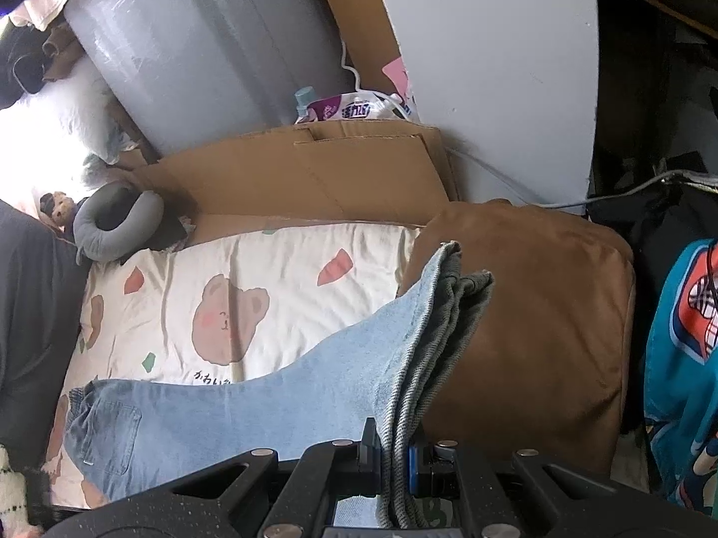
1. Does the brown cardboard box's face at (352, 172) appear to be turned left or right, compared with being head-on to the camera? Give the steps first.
Normal (right, down, forward): [-0.43, 0.81, -0.40]
Result: Left
